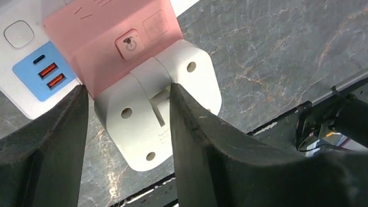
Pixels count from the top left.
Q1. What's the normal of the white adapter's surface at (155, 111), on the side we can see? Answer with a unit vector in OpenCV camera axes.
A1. [0.57, 0.46, -0.68]

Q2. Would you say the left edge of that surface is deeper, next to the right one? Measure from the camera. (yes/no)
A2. no

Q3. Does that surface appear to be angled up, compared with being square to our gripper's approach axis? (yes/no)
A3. yes

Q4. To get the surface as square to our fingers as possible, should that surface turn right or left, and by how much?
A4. turn it 28° left

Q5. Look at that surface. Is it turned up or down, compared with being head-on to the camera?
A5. down

